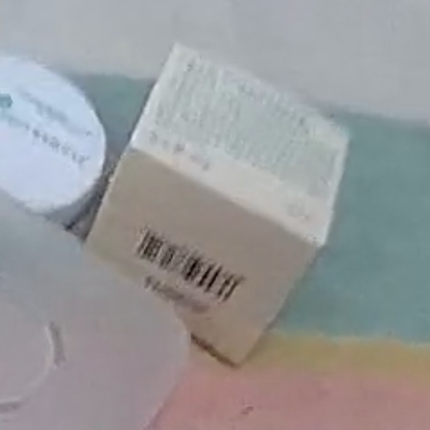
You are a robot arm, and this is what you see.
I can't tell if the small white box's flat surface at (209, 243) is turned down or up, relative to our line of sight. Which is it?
down
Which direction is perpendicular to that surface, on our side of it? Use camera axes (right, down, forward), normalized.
x=-0.23, y=0.61, z=-0.76
